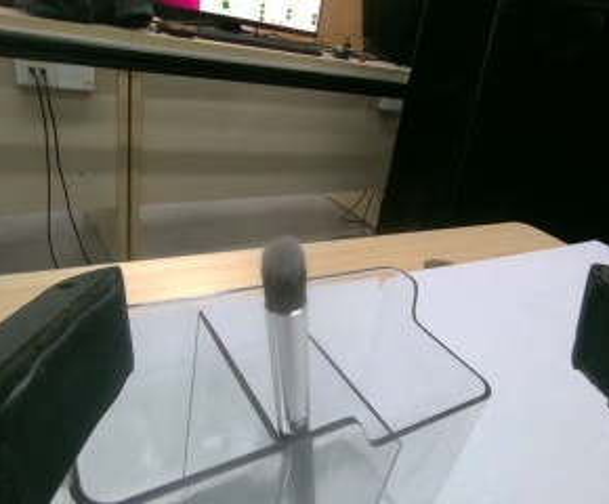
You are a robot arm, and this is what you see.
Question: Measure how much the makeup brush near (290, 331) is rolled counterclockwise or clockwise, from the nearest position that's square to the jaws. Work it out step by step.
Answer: Ends: lower (296, 431); upper (284, 238)
Axis, upper to lower (right, down, forward): x=0.02, y=0.76, z=0.65
Fingers: x=0.01, y=-0.30, z=0.95
Result: CCW by 1 degree

